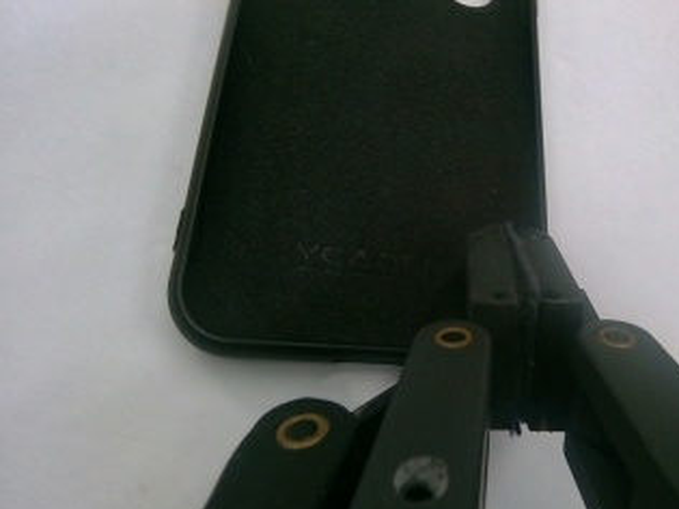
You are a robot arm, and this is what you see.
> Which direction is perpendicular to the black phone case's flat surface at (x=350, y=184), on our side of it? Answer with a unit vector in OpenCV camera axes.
[0.07, -0.31, -0.95]
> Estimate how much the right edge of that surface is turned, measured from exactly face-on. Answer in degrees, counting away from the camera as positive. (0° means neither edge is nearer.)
6
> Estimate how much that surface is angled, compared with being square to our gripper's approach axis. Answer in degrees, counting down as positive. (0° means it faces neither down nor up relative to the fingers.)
-36
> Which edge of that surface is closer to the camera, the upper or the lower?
lower
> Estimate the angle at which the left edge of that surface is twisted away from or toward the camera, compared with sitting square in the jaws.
toward by 17 degrees
